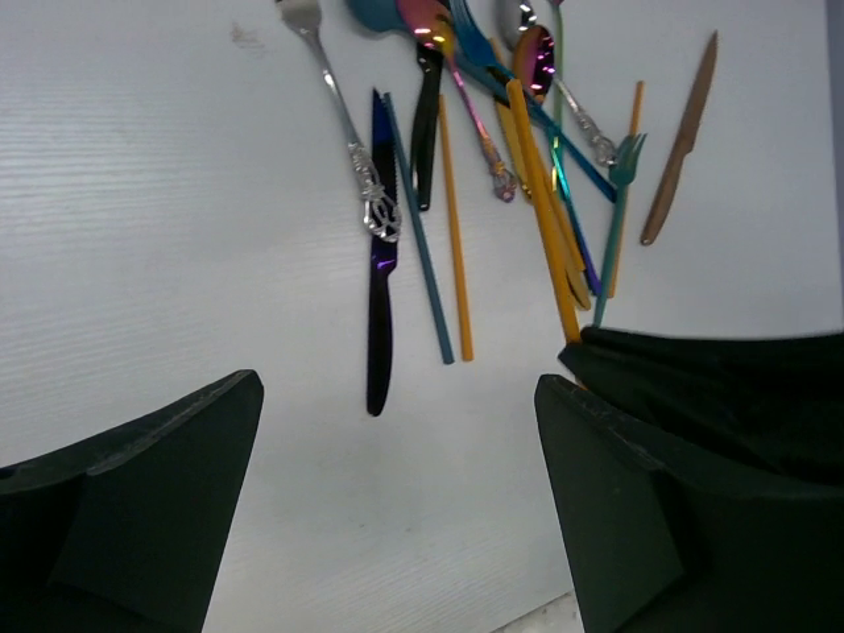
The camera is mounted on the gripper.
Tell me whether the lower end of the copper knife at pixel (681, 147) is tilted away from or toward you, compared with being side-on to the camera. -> toward
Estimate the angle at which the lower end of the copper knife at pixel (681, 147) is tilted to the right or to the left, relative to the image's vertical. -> left by 19°
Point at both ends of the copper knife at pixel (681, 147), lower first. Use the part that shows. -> (648, 246) and (720, 31)
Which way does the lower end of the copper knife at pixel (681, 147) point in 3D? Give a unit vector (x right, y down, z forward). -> (-0.37, 0.92, -0.15)
